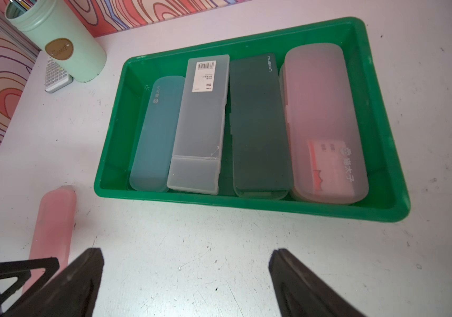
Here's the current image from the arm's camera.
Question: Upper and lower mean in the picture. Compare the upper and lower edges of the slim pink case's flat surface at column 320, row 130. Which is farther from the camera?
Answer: Upper

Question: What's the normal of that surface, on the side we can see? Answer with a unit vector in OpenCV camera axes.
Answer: x=-0.12, y=-0.34, z=-0.93

